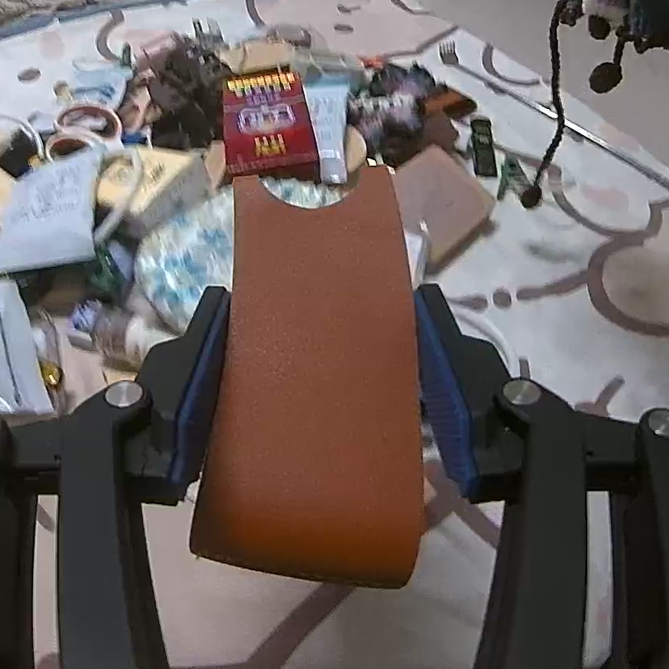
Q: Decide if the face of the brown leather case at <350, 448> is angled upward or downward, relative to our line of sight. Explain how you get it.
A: Normal (right, down, forward): (0.08, -0.41, -0.91)
Result: upward
